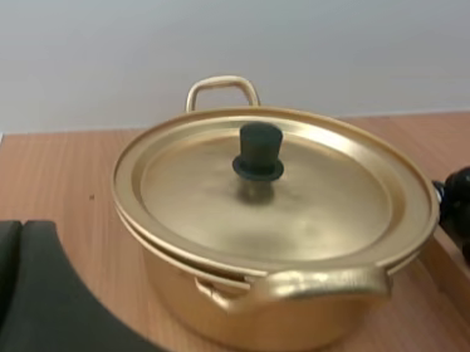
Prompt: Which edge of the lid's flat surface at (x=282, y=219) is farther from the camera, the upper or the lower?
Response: the upper edge

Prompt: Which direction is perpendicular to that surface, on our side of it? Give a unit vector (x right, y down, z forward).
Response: (0.05, -0.84, -0.54)

